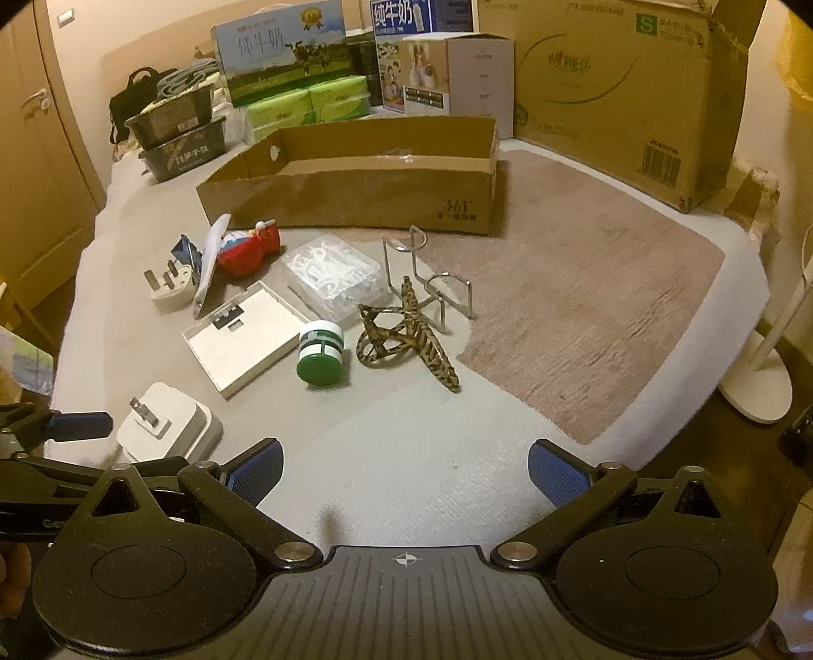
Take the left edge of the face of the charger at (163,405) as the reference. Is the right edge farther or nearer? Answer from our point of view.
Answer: Nearer.
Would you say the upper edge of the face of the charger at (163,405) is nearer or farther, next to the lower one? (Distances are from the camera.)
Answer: Farther.
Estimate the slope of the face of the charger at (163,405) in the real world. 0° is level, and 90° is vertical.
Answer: 1°.
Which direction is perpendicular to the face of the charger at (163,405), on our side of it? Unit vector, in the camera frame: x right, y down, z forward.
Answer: (-0.08, -0.68, -0.73)
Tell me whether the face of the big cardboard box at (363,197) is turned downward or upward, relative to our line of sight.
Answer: Downward.
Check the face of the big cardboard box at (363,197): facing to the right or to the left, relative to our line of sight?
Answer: To the left.
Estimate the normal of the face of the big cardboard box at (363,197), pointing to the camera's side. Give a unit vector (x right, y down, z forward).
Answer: (-0.22, 0.72, -0.66)
